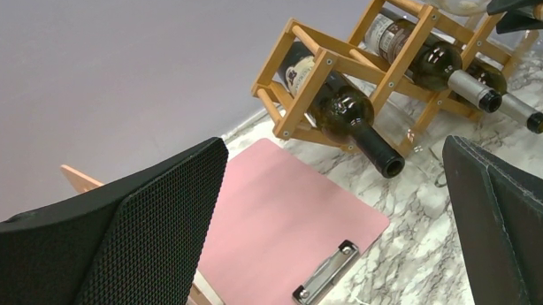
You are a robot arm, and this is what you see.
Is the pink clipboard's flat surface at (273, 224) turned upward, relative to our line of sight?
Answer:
Yes.
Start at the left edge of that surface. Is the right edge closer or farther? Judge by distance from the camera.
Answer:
Closer.
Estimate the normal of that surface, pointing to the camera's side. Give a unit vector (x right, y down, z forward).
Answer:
(-0.31, -0.70, -0.64)
